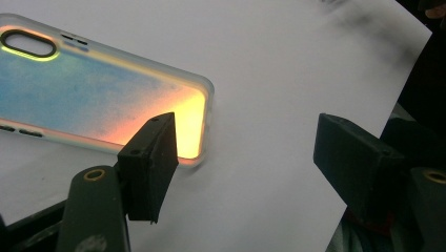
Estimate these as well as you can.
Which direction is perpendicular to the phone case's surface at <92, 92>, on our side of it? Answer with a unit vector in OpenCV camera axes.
(0.35, -0.45, -0.82)
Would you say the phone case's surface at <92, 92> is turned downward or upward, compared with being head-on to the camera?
Upward.
